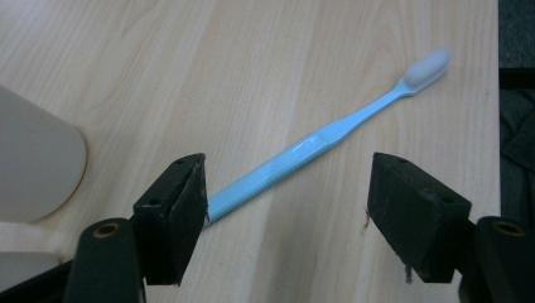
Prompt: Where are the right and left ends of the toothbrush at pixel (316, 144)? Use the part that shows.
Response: (454, 57) and (199, 217)

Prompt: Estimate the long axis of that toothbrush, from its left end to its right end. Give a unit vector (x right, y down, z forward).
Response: (0.85, -0.53, 0.05)

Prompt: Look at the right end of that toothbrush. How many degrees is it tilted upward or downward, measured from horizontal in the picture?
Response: 32° upward.

